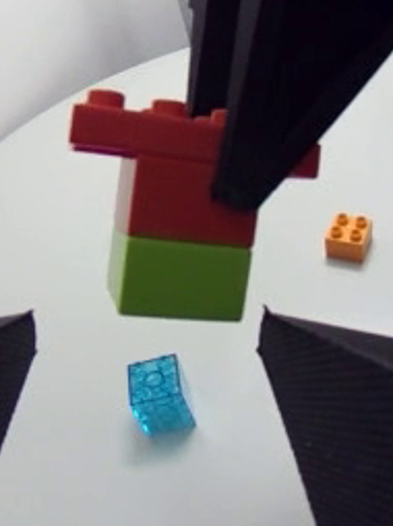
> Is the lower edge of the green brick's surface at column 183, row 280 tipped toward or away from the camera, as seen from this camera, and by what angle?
Away from the camera by 14°.
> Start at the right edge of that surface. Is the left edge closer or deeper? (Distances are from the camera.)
Closer.
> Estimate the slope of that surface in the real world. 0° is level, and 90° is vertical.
65°.
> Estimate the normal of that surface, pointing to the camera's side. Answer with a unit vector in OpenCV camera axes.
x=0.24, y=0.21, z=-0.95
